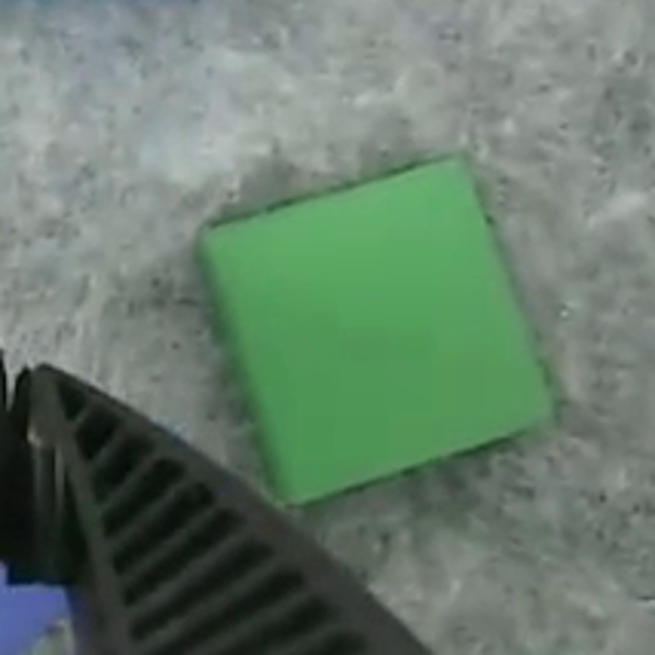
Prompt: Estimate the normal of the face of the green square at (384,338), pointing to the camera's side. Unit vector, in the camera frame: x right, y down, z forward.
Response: x=0.20, y=-0.07, z=-0.98

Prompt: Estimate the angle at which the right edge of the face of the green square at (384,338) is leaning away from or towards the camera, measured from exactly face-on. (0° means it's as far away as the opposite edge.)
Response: Away from the camera by 14°

